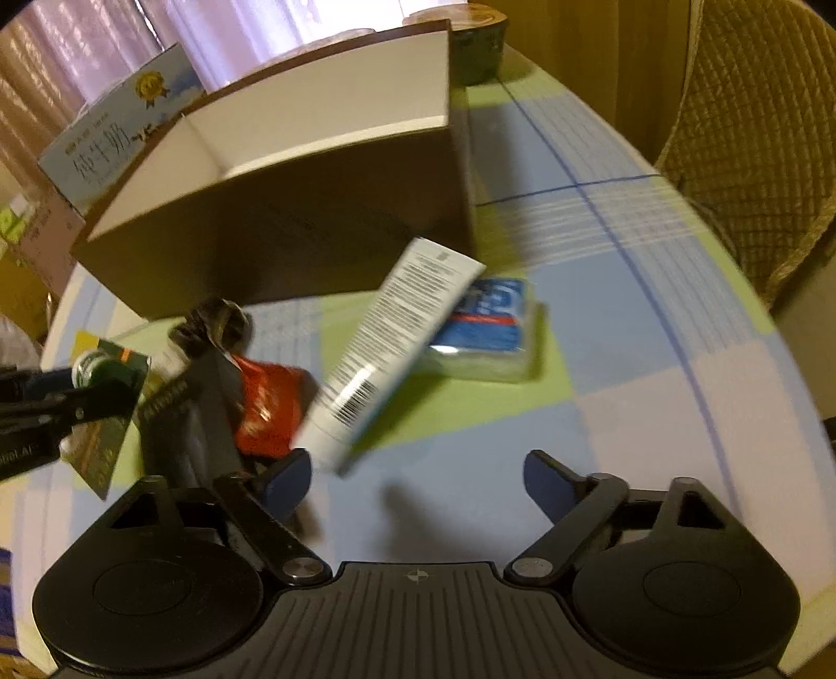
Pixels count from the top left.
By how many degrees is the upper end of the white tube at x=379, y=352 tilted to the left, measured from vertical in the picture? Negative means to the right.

-32

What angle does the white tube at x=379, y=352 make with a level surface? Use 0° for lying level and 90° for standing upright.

11°.

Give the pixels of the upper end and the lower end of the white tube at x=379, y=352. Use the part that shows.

x=450, y=242 and x=310, y=464

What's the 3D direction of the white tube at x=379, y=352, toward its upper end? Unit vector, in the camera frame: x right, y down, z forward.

x=0.53, y=-0.84, z=0.14

